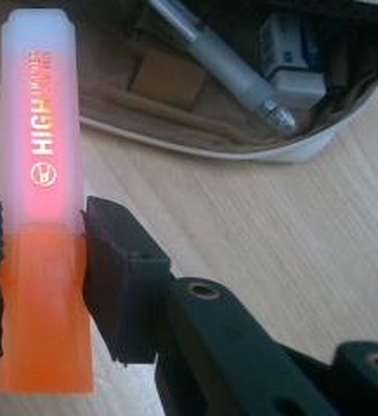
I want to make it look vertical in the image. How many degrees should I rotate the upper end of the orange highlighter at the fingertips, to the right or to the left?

turn it 2° right

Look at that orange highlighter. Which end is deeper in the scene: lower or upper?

upper

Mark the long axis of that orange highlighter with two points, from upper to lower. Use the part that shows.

33,8 and 47,392

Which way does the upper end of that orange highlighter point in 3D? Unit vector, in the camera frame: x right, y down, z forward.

(-0.15, -0.94, 0.30)

